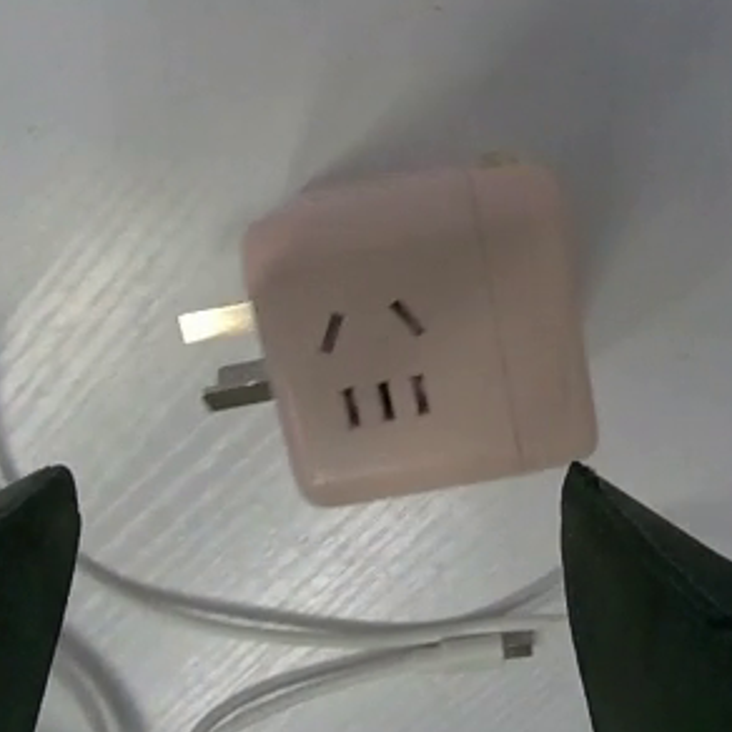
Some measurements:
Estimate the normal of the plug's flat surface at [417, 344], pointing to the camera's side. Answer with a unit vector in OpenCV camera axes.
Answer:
[-0.06, 0.22, -0.97]
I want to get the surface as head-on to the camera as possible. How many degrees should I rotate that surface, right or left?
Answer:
turn it 1 deg right
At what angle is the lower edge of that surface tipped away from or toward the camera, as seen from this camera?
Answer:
11 deg away
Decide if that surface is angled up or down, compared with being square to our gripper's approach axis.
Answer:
up
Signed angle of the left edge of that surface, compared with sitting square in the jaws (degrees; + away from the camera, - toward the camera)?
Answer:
4
